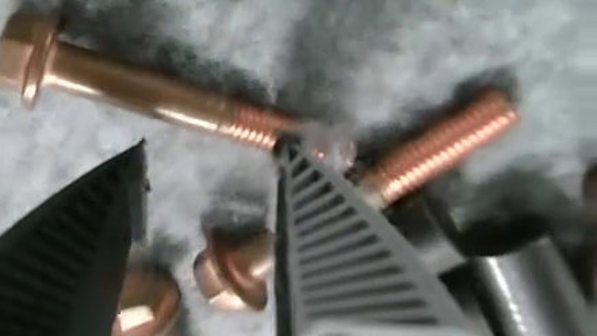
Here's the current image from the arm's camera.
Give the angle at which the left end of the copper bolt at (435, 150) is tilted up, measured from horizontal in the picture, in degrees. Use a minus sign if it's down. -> -32
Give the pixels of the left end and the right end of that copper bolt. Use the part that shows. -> (364, 195) and (511, 102)
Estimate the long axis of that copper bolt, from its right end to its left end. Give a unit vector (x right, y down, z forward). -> x=-0.79, y=0.55, z=0.28
